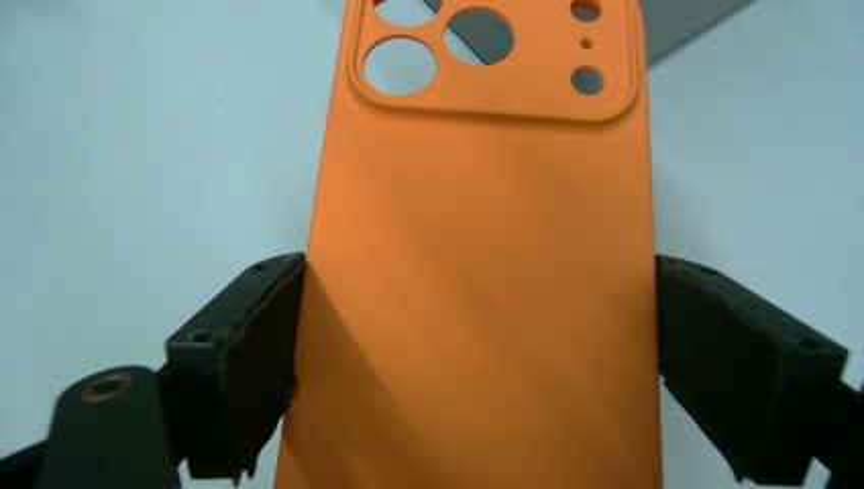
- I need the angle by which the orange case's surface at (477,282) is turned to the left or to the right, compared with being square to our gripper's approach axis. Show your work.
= Normal (right, down, forward): (-0.02, -0.19, -0.98)
Fingers: (-0.01, -0.31, 0.95)
Result: To the left by 2°.
